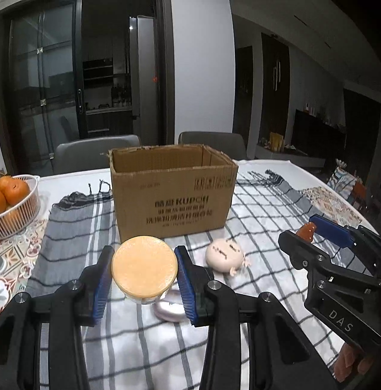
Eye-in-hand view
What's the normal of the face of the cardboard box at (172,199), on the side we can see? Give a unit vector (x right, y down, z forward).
x=0.37, y=0.51, z=-0.78

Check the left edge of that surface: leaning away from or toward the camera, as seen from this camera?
toward the camera

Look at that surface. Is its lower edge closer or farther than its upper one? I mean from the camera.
farther

